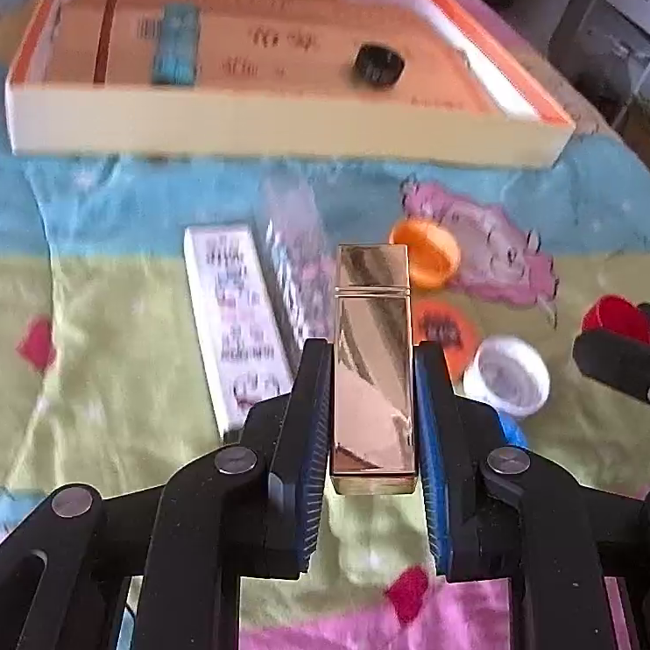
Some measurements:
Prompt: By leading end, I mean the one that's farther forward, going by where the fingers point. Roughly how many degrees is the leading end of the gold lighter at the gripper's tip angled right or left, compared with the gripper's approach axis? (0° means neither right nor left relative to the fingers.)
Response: 0°.

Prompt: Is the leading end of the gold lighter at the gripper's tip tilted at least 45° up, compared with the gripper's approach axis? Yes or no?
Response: No.

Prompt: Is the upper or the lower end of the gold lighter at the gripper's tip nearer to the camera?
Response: Lower.

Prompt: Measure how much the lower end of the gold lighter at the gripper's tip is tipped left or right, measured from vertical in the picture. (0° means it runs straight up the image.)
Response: 0°.

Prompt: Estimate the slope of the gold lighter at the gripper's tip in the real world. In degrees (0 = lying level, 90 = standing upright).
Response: 8°.

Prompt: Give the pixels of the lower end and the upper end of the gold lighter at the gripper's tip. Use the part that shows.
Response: (374, 494) and (375, 244)

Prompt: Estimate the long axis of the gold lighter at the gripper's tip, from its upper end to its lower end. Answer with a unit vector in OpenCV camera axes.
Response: x=-0.06, y=0.88, z=-0.47

